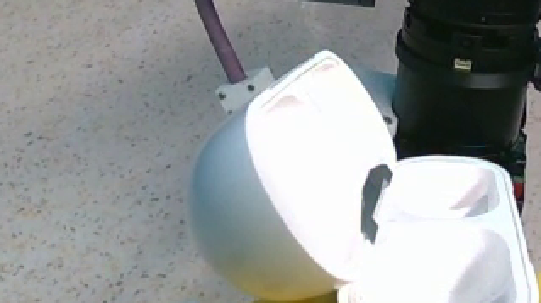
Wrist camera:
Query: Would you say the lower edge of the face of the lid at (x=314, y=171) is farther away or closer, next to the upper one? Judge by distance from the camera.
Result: Closer
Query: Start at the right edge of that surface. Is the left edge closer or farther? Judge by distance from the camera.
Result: Closer
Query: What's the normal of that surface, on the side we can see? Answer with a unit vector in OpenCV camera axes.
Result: [0.76, -0.43, -0.48]
